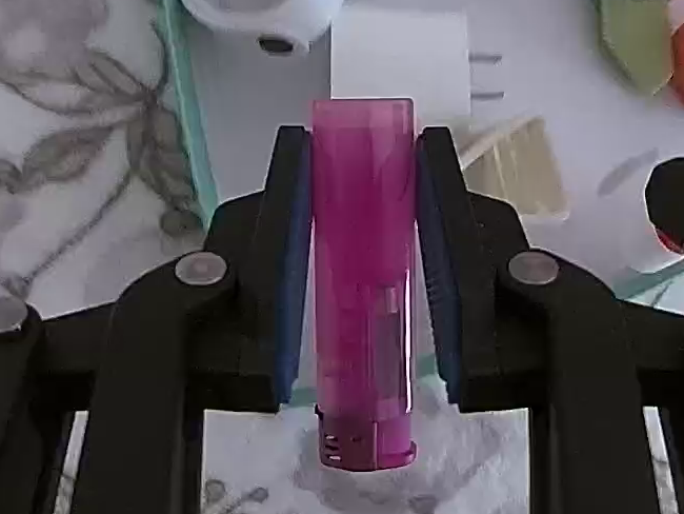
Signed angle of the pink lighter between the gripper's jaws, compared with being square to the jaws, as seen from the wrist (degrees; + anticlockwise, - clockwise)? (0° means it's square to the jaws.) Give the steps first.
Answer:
Ends: upper [358, 99]; lower [368, 471]
Axis, lower to upper (right, down, forward): x=-0.03, y=-0.97, z=-0.25
Fingers: x=0.01, y=-0.64, z=0.77
Result: 2
